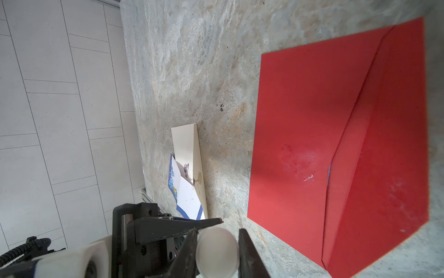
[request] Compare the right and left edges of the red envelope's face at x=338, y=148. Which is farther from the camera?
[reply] left
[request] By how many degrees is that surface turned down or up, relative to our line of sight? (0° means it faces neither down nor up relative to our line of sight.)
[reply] 9° down
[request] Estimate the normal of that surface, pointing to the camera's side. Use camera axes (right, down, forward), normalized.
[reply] (-0.73, 0.12, -0.67)
